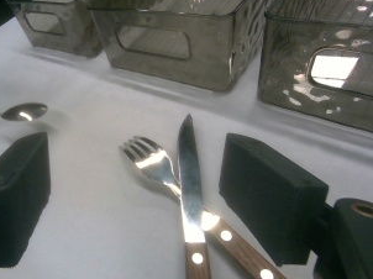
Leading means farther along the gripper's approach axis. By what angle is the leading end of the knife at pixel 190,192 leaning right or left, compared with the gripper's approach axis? 7° right.
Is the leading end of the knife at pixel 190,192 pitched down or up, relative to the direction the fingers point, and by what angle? 32° up.
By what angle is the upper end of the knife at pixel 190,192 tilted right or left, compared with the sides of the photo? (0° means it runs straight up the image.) 5° left.
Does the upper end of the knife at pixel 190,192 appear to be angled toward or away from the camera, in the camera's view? Away.
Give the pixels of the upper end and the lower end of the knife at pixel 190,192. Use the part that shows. 183,115 and 198,278
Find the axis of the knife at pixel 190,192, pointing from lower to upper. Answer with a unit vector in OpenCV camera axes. [-0.07, -0.78, 0.63]
